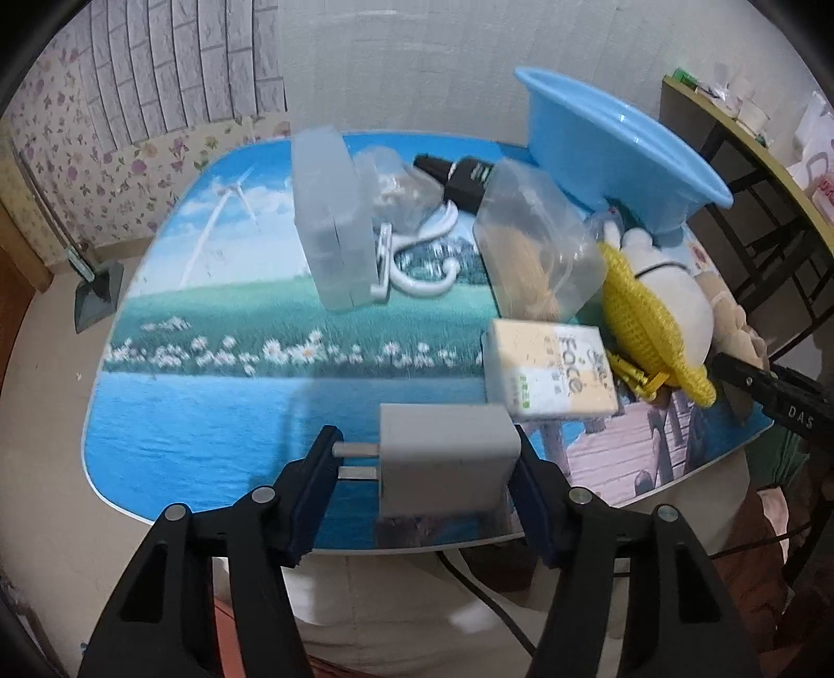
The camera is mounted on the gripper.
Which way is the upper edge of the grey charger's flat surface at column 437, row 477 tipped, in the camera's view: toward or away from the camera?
toward
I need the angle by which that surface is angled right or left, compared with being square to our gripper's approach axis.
4° right
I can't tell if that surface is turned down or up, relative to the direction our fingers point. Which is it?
down
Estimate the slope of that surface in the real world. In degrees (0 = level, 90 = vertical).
57°
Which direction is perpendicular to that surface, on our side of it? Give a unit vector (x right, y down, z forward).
[0.07, 0.43, -0.90]
